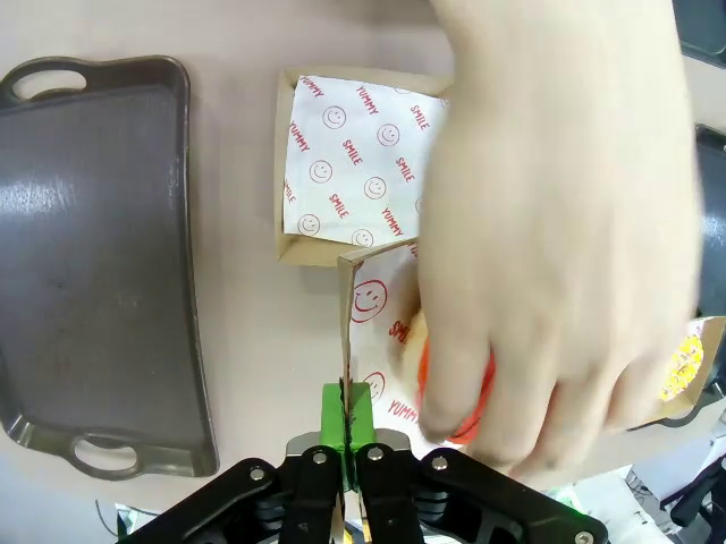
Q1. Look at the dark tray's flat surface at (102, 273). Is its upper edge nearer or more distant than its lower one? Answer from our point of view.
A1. nearer

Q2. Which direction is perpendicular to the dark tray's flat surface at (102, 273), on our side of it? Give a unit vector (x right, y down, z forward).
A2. [0.12, 0.30, -0.95]

